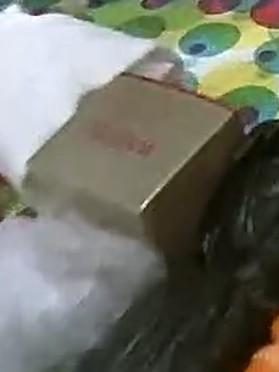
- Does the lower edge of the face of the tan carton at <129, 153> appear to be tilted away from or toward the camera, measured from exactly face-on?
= Toward the camera
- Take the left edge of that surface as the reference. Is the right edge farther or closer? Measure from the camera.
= Closer
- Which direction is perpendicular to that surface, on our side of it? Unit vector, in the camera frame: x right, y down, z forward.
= (-0.27, -0.65, -0.71)
